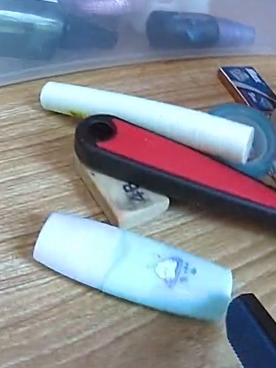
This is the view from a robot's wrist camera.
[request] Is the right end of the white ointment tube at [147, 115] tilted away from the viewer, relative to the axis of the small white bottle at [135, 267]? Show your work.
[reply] Ends: right [252, 146]; left [41, 89]
Axis, left to right (right, down, forward): x=0.86, y=0.32, z=-0.40
Other ends: right [230, 301]; left [40, 231]
Other axis, left to right: x=0.94, y=0.31, z=-0.13
Result: no
